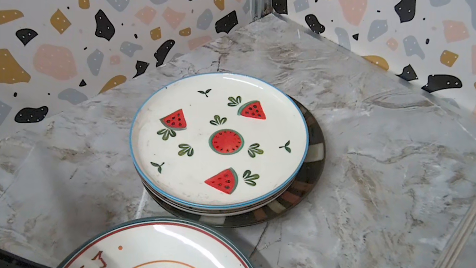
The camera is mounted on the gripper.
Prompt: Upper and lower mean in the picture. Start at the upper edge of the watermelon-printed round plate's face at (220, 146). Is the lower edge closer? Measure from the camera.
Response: Yes.

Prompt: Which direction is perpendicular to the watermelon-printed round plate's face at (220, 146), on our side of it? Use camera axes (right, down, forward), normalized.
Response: [0.03, -0.73, -0.69]

